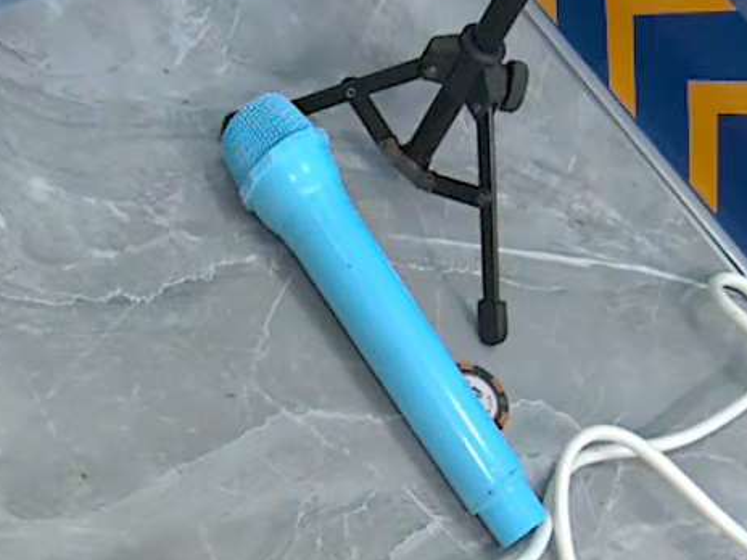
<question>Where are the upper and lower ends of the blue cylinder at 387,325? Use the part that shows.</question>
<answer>246,105 and 524,537</answer>
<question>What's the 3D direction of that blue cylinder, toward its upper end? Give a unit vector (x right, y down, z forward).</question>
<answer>[-0.57, -0.80, 0.21]</answer>
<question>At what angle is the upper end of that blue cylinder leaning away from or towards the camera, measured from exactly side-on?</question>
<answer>away by 11 degrees</answer>
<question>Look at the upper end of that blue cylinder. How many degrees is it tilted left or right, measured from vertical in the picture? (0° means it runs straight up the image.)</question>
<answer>left by 33 degrees</answer>
